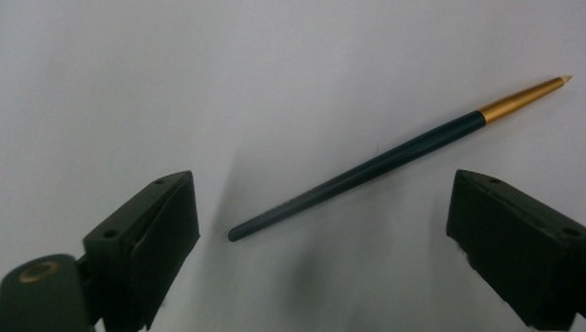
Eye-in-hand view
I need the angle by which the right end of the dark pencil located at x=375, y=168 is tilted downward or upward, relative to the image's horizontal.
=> Upward by 26 degrees.
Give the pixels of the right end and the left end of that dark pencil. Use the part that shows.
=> x=569, y=75 and x=228, y=238
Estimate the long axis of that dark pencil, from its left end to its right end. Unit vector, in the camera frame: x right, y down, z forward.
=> (0.90, -0.43, 0.00)
